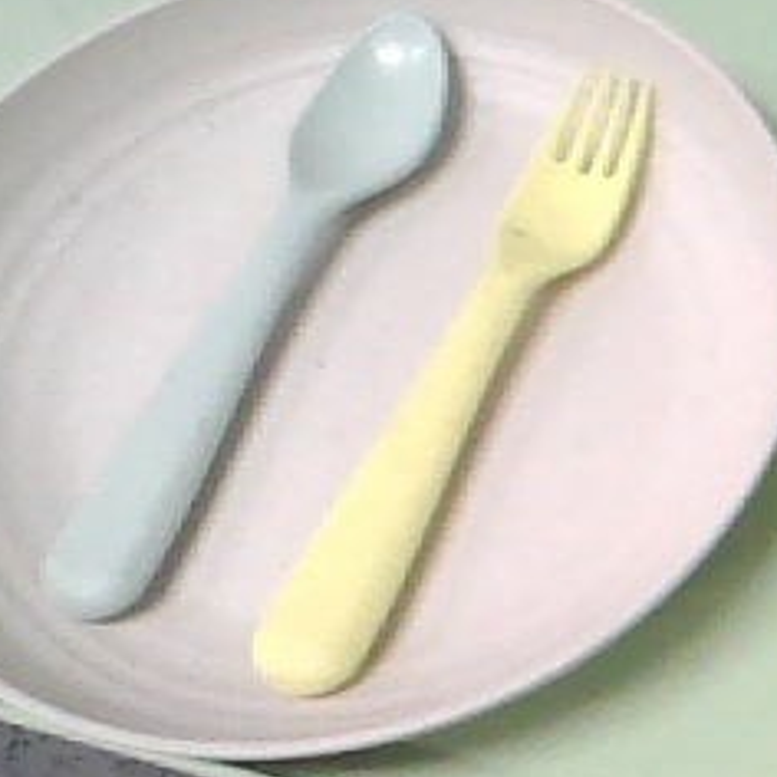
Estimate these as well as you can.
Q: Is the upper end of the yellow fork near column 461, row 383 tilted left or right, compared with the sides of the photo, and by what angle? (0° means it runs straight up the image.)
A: right by 30 deg
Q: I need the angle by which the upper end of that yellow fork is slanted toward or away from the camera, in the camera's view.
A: away from the camera by 26 deg
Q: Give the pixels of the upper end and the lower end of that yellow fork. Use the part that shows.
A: column 636, row 78 and column 282, row 690
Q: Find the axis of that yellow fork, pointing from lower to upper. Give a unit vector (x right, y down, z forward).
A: x=0.46, y=-0.79, z=0.40
